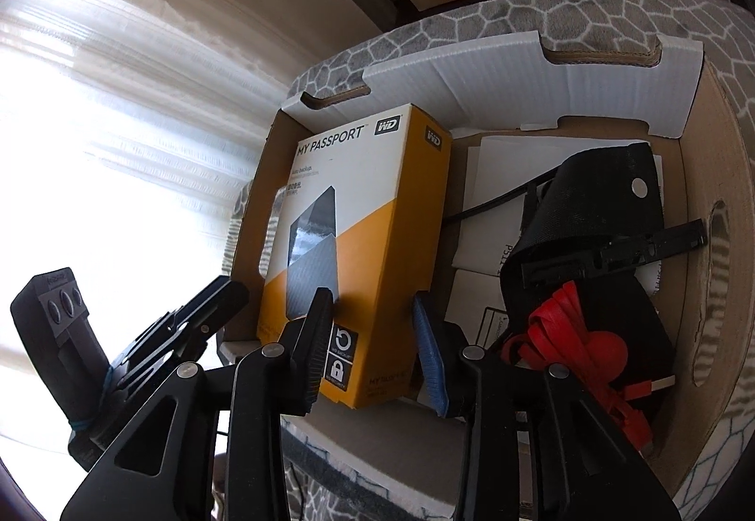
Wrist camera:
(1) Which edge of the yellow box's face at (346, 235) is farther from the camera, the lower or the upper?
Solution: Upper
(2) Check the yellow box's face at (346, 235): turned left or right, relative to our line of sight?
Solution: Left
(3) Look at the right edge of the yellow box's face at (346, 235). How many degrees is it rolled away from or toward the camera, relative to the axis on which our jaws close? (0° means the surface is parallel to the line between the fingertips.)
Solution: Toward by 42°
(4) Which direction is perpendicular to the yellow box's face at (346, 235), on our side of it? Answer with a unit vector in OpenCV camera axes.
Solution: [-0.65, -0.15, -0.75]
